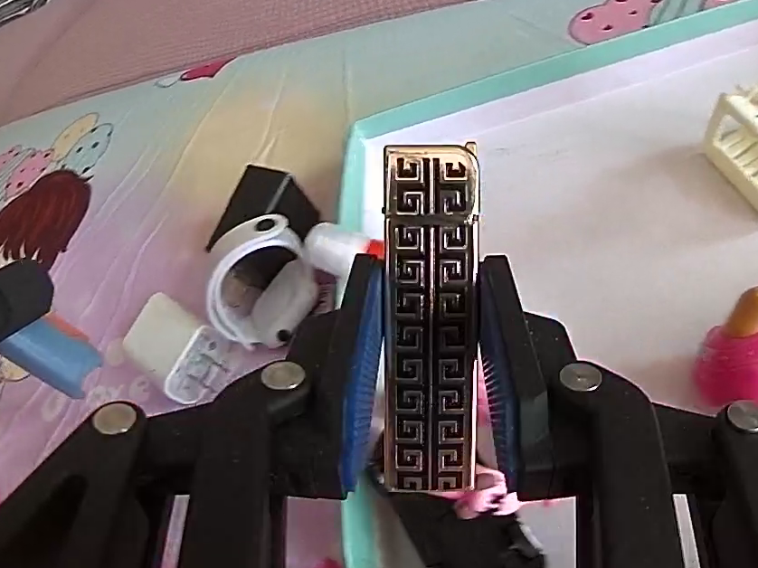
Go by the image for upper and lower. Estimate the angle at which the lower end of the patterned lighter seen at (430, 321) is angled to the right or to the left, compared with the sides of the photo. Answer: 1° to the left
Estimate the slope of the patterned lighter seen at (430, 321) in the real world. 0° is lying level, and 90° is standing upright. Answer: 28°
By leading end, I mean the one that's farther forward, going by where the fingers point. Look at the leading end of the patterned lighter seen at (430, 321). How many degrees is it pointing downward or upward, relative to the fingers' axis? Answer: 58° upward
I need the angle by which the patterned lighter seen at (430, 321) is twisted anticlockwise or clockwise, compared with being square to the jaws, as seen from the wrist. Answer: 1° clockwise
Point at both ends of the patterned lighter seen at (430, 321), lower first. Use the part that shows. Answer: (426, 496) and (432, 144)
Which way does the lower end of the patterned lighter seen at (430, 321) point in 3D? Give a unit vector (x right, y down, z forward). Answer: (-0.03, 1.00, -0.01)
